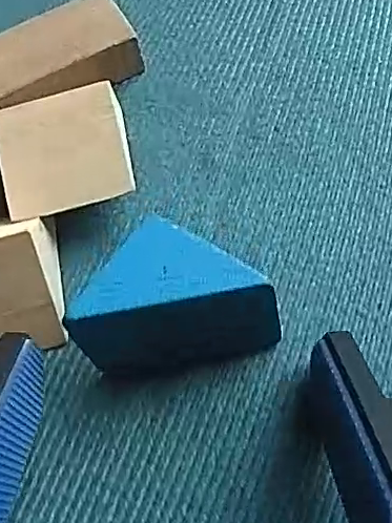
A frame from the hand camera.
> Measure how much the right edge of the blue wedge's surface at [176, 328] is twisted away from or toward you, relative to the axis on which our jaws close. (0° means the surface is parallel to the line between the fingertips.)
7° away.
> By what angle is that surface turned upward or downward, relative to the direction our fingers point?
35° down.
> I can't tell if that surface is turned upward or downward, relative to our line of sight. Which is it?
Down.
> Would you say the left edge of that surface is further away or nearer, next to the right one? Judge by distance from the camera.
Nearer.
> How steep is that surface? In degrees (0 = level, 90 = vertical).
86°.
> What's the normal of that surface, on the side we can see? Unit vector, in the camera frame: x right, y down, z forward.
[0.14, 0.83, -0.54]
